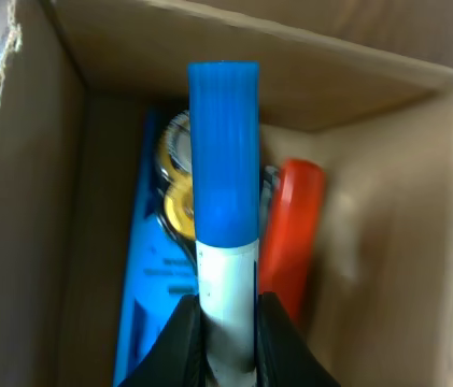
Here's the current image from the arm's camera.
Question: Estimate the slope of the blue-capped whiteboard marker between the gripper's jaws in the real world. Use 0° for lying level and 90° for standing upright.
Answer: 12°.

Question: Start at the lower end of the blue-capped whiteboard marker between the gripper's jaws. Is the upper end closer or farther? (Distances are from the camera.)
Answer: Closer.

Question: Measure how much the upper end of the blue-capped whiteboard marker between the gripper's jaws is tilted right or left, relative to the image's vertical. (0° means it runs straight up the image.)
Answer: Right by 1°.

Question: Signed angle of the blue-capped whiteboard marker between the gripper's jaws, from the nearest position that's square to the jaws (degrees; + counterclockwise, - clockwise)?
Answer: -1

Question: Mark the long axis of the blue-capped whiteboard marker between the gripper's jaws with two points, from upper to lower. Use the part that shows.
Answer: (228, 61) and (225, 385)

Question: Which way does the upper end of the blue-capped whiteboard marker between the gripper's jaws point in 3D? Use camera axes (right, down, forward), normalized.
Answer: x=0.01, y=-0.98, z=-0.22

